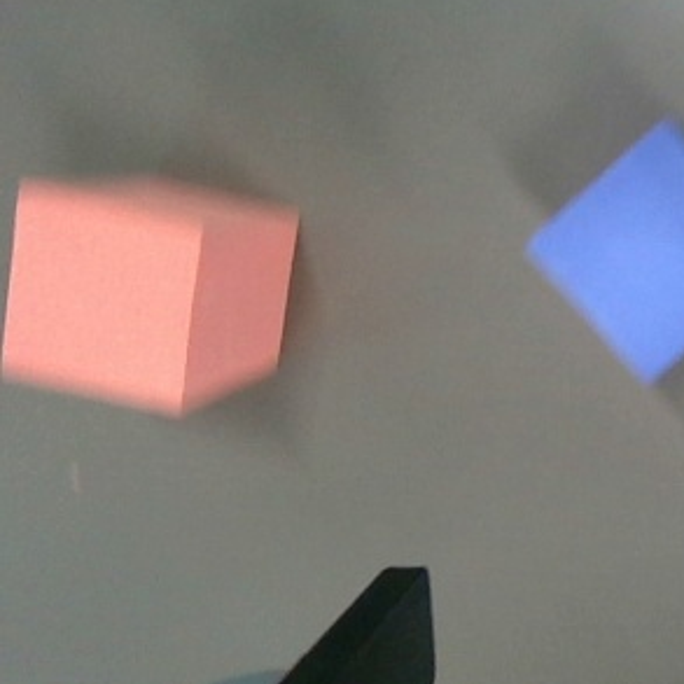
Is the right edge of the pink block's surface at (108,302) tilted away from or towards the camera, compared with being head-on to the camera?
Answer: Towards the camera
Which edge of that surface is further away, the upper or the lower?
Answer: The lower edge
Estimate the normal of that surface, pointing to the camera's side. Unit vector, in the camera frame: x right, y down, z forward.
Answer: [-0.41, 0.20, -0.89]
